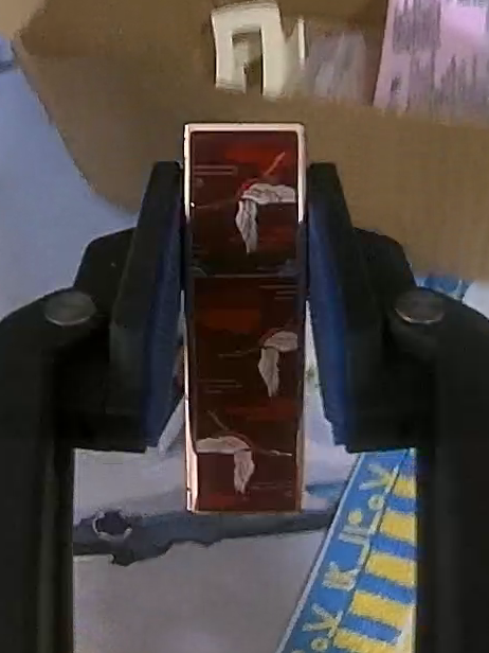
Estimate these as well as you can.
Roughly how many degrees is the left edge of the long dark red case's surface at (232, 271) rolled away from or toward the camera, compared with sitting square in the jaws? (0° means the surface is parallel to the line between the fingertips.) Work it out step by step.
Normal (right, down, forward): [-0.03, 0.10, -0.99]
Line between the fingertips: [1.00, 0.00, 0.01]
Result: 2 deg away from the camera

